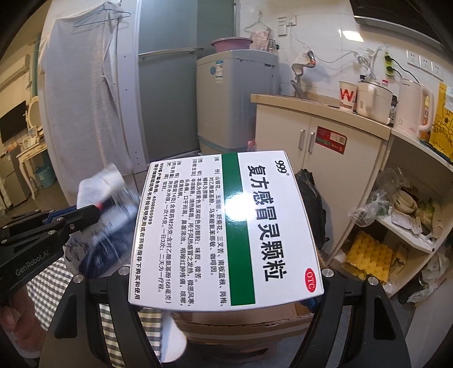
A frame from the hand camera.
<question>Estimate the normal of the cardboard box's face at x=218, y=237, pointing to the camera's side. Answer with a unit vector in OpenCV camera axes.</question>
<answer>x=-0.05, y=-0.59, z=-0.81</answer>
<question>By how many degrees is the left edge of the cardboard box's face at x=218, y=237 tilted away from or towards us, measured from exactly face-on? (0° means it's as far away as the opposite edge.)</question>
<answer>Away from us by 6°</answer>
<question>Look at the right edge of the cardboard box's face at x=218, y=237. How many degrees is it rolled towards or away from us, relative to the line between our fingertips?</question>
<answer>Towards us by 3°</answer>
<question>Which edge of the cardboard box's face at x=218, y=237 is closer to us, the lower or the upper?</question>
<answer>The lower edge</answer>
